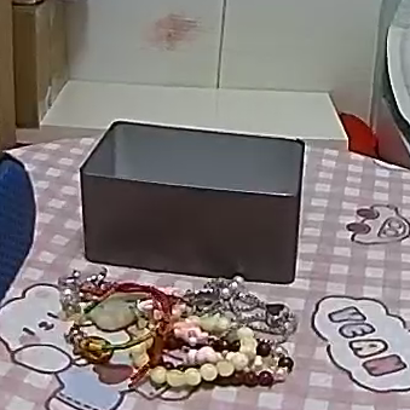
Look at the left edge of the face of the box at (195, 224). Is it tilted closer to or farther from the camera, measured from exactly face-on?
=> farther from the camera
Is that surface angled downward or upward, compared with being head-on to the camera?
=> downward
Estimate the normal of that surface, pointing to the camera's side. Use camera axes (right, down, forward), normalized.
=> (-0.14, 0.45, -0.88)
